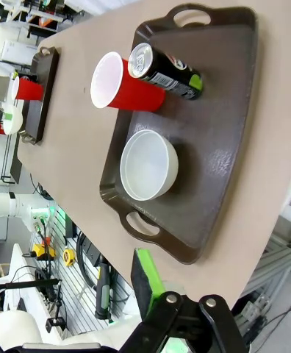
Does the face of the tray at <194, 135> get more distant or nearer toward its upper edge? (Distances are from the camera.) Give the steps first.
Normal (right, down, forward): x=-0.72, y=-0.08, z=-0.69
Result: more distant

